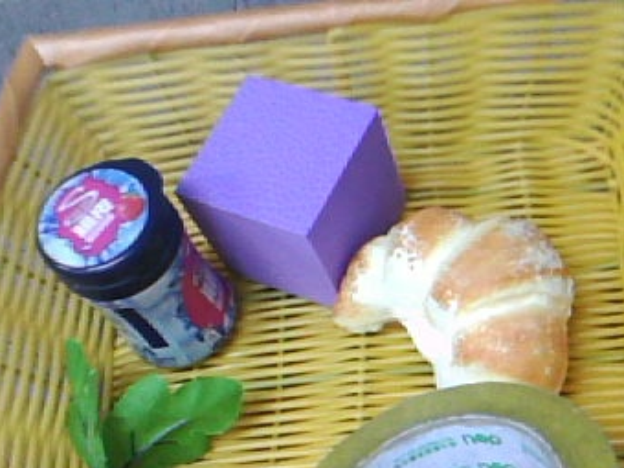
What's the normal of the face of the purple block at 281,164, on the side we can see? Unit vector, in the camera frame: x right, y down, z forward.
x=-0.24, y=-0.57, z=-0.78

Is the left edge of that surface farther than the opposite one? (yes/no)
Yes.

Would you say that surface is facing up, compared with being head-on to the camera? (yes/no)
Yes.

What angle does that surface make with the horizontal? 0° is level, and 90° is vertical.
6 degrees.

